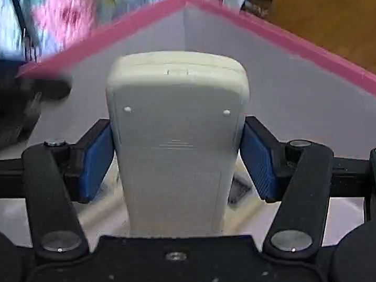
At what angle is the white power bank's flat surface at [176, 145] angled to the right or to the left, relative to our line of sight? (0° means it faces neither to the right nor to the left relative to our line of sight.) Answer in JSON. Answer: {"direction": "none", "degrees": 0}
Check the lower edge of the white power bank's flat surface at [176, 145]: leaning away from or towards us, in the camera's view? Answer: Away.
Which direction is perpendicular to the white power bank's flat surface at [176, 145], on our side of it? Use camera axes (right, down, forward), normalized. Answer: (0.03, 0.65, -0.76)
